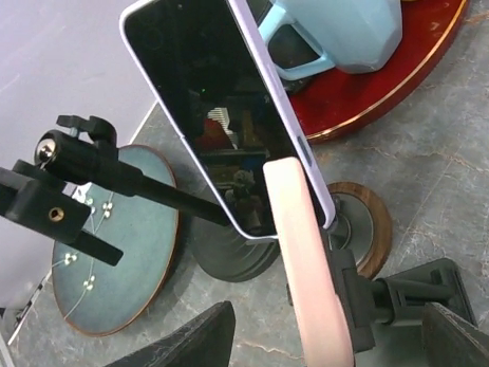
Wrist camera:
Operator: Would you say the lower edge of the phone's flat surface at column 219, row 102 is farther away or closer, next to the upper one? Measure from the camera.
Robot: Farther away.
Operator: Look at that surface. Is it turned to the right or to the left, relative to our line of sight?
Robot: Left.
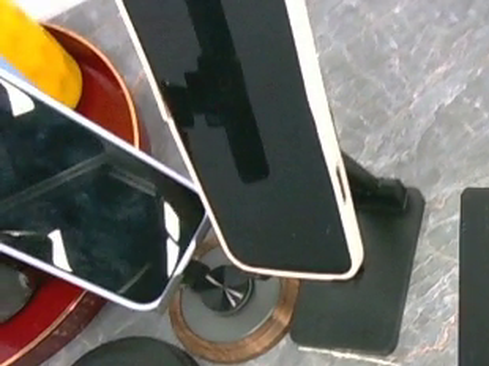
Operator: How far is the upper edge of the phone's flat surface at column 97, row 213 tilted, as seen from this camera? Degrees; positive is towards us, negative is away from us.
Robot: -3
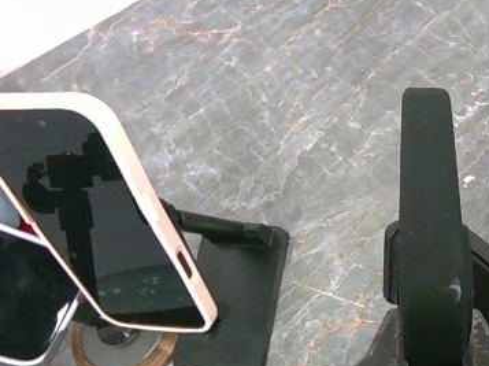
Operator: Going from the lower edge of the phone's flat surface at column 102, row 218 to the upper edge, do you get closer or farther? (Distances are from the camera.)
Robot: Closer.
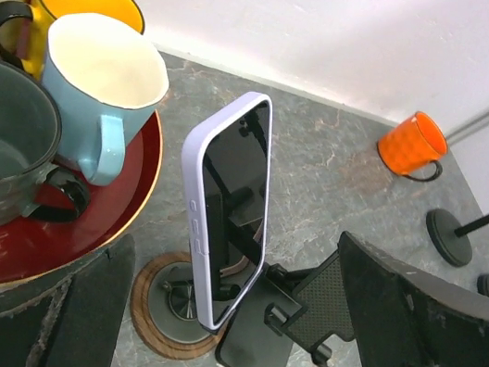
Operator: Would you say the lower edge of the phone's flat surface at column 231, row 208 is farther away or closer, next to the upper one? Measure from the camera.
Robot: Farther away.
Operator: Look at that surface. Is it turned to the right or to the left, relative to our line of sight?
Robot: Right.
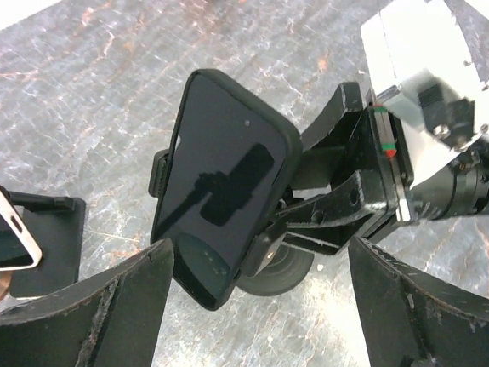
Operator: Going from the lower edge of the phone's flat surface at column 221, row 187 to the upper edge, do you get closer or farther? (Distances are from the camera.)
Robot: Closer.
